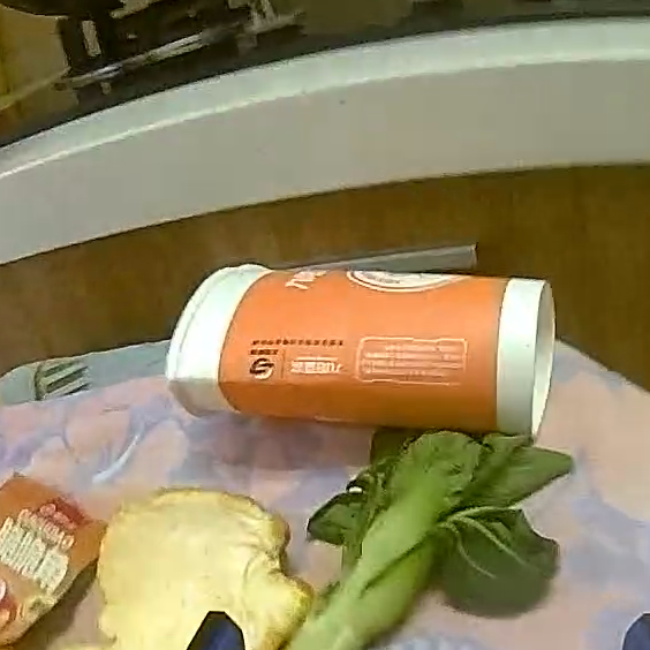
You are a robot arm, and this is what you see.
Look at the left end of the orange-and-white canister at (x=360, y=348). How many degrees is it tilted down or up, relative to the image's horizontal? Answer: Up by 5 degrees
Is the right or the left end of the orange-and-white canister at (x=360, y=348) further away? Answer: Left
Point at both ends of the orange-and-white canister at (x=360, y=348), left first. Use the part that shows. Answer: (x=168, y=333) and (x=552, y=369)
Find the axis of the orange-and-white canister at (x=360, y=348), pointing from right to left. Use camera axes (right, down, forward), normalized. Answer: [-0.95, -0.08, 0.31]
